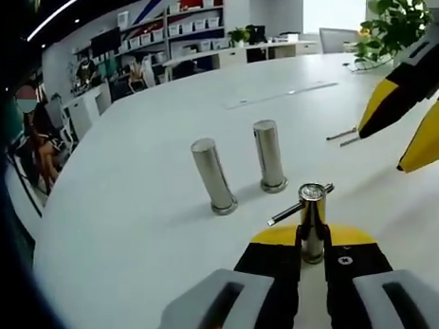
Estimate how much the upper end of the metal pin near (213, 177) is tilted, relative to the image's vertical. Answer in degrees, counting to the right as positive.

-20

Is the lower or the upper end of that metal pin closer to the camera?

upper

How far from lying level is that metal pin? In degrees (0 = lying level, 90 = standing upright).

89 degrees

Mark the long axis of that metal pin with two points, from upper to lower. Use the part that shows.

(200, 139) and (228, 214)

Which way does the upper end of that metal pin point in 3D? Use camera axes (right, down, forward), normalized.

x=-0.25, y=-0.81, z=-0.53

